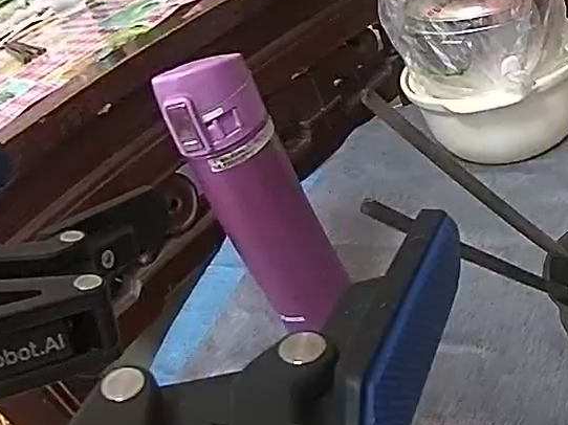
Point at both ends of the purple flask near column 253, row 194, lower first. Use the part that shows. column 326, row 324 and column 191, row 58
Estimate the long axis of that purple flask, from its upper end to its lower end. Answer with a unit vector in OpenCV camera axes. (0.38, 0.76, 0.52)
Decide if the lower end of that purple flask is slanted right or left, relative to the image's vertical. right
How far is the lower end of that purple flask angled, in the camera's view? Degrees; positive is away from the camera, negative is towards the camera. 31
